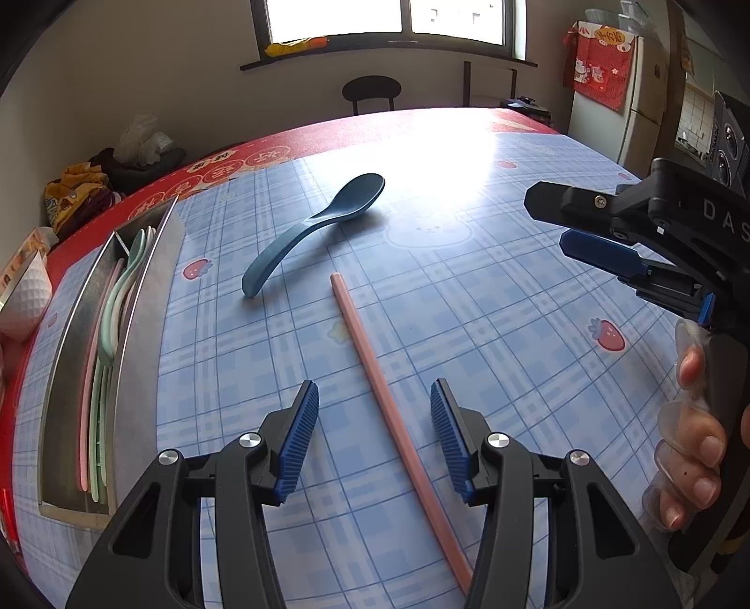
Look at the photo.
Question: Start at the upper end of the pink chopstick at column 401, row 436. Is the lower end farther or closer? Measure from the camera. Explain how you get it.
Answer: Ends: lower column 471, row 591; upper column 333, row 272
Axis, upper to lower (right, down, forward): x=0.35, y=0.71, z=-0.61
Result: closer

